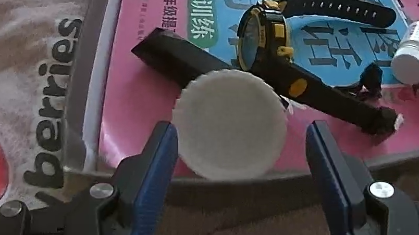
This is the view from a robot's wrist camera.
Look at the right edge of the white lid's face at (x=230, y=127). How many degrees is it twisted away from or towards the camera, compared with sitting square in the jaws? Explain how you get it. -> Normal (right, down, forward): [-0.05, 0.02, -1.00]
Line between the fingertips: [1.00, 0.02, -0.09]
Result: 3 deg away from the camera.
